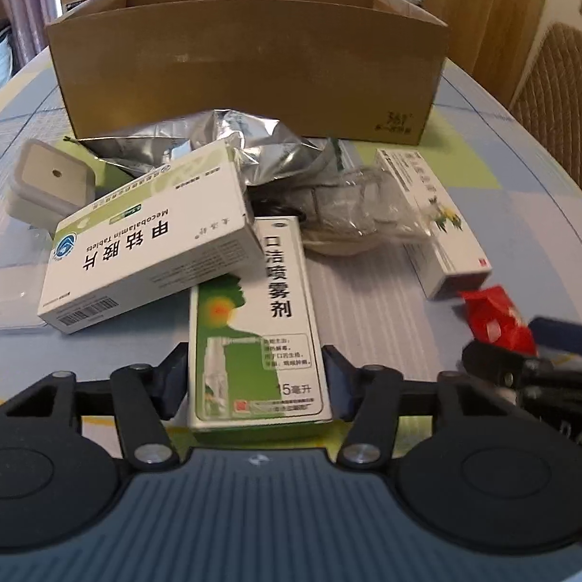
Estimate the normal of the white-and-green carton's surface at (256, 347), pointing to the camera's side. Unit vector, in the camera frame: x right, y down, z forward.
x=0.07, y=-0.54, z=-0.84

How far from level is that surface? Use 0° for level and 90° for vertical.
2°

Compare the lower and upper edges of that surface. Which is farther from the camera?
upper

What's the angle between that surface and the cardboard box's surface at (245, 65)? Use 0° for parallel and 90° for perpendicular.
87°

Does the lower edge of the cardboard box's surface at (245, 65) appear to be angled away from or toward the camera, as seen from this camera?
away

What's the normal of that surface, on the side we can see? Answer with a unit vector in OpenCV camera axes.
x=0.07, y=0.86, z=-0.50

